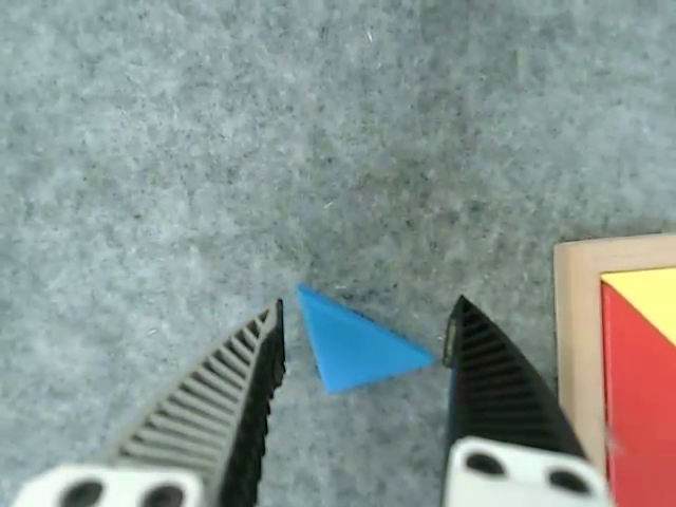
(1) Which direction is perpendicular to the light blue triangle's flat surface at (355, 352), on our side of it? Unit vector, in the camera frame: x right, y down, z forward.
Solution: x=0.11, y=0.03, z=-0.99
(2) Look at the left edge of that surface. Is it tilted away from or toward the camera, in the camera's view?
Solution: toward
